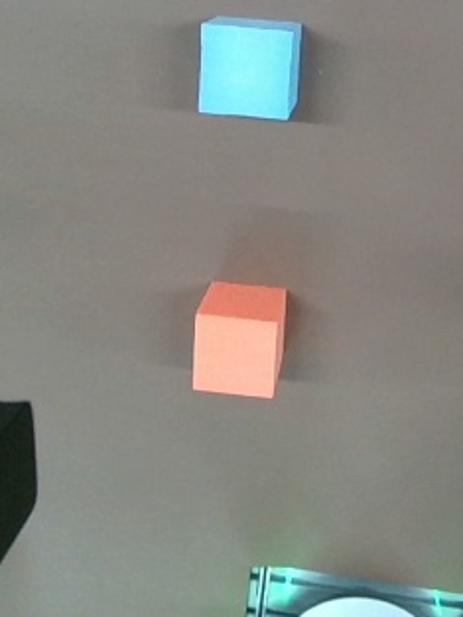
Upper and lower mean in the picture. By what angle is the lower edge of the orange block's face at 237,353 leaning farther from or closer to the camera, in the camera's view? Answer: farther from the camera by 29 deg
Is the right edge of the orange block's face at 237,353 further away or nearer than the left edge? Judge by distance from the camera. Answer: nearer
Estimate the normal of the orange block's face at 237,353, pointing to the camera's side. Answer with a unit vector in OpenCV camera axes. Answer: (-0.16, 0.43, -0.89)
